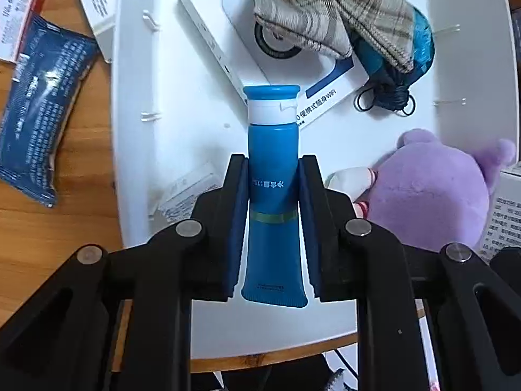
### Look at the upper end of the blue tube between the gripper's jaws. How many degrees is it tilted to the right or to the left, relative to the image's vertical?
0°

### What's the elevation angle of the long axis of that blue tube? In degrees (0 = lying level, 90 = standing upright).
8°

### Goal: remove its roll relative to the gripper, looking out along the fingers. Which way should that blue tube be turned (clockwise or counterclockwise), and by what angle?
0°

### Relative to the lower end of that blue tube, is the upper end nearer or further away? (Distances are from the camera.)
Nearer

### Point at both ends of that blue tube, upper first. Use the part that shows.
(273, 85) and (272, 308)

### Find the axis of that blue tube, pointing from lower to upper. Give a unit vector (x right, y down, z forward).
(-0.01, -0.91, -0.41)

